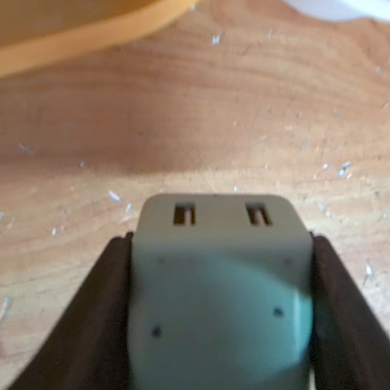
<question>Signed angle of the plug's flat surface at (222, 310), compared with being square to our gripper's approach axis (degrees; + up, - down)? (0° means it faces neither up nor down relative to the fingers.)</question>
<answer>33</answer>
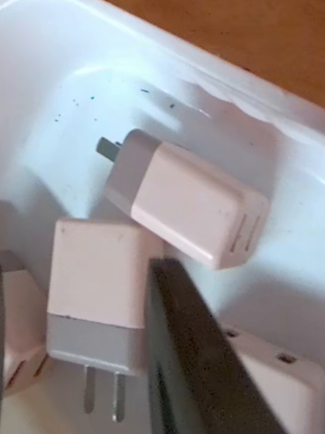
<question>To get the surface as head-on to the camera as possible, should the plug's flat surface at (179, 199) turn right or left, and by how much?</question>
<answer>Turn it 21 deg right.</answer>
